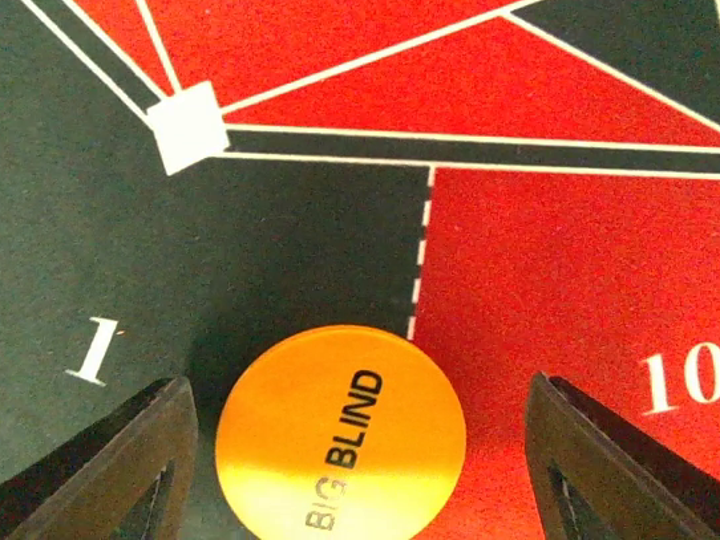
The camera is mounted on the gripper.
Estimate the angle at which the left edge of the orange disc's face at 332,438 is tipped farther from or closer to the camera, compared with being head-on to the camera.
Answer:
2 deg closer to the camera
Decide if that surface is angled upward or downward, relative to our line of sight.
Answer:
downward
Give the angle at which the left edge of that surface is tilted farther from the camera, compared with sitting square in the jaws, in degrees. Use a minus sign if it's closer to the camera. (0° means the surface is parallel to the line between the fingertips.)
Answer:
-5
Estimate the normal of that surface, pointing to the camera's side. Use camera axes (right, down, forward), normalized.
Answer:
x=0.08, y=0.18, z=-0.98
